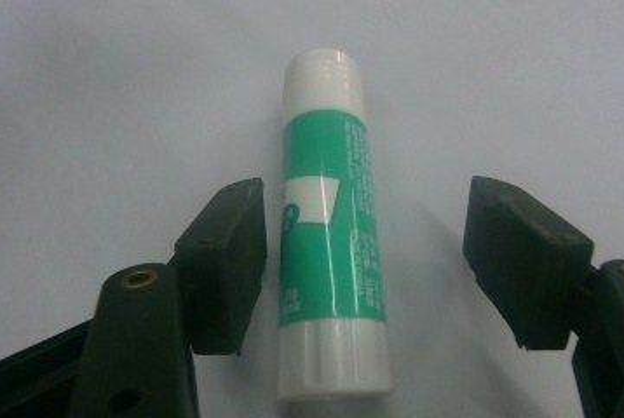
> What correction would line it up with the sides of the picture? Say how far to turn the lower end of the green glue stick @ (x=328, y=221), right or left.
Turn it 1° left.
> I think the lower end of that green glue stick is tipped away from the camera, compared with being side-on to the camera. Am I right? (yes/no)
No.
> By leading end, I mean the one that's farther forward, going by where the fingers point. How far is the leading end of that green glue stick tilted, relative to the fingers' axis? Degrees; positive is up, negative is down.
43
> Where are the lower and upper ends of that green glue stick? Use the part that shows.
(x=331, y=397) and (x=325, y=49)
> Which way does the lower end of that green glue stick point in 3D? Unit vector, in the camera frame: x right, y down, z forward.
[-0.01, 0.88, -0.48]
